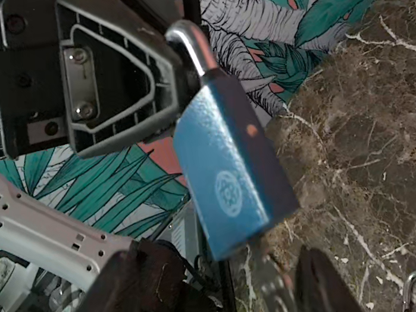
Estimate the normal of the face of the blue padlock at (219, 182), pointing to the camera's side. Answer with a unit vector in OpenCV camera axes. [-0.74, 0.17, -0.65]
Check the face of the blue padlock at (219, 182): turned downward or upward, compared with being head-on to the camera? Downward
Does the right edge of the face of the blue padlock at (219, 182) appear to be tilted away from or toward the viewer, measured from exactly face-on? Toward the viewer
